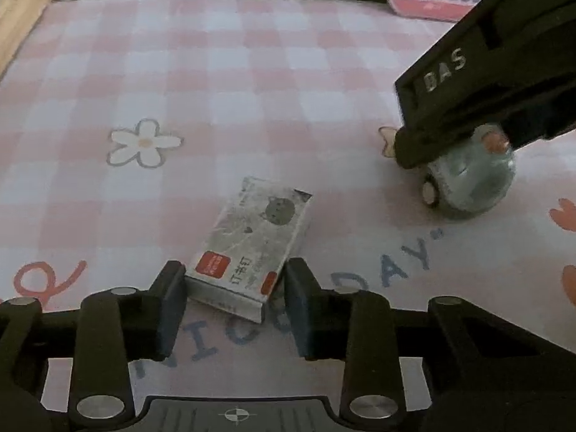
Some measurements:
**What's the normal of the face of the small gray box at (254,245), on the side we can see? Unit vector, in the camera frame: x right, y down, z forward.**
(0.07, -0.67, -0.74)

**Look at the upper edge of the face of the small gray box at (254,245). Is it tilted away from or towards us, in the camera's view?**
Away.

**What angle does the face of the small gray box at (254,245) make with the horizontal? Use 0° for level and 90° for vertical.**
3 deg.

